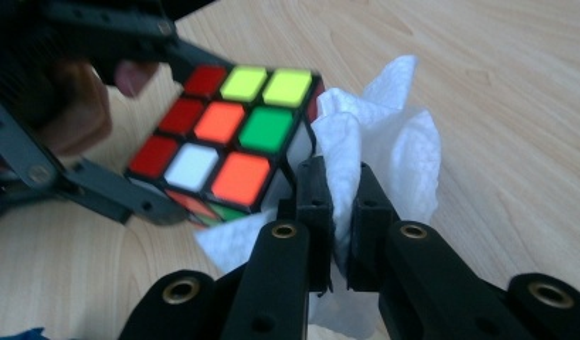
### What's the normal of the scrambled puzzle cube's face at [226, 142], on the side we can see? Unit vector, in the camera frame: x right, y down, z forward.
x=-0.20, y=-0.48, z=-0.85

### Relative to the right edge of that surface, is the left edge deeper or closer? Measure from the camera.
deeper

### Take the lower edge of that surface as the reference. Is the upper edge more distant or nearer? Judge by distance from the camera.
more distant

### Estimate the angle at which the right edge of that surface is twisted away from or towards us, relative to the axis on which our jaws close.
11° towards

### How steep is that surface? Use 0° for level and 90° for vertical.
6°

